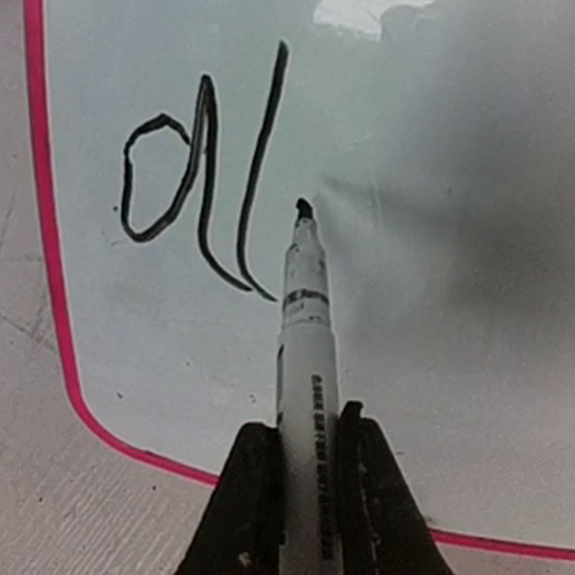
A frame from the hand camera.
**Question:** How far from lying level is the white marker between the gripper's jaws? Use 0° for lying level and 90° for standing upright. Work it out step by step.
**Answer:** Ends: upper (306, 200); lower (311, 574)
Axis, lower to upper (right, down, forward): x=0.01, y=-0.69, z=0.72
Up: x=-0.12, y=-0.31, z=-0.94
Result: 28 degrees.

